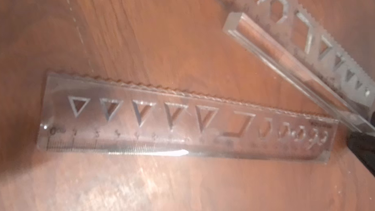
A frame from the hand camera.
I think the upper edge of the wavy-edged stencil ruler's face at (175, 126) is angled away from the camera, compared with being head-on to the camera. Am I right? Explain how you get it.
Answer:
Normal (right, down, forward): x=0.53, y=0.27, z=-0.80
Result: nope
